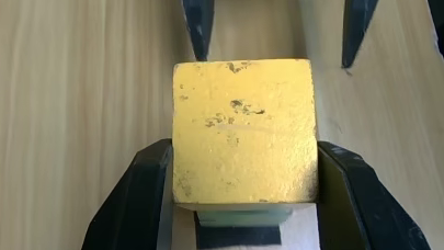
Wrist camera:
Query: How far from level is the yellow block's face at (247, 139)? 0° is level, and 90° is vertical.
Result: 7°
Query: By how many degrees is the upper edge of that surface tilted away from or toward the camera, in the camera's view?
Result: 14° away
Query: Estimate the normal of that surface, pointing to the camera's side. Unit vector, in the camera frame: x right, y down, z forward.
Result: x=-0.03, y=-0.27, z=-0.96
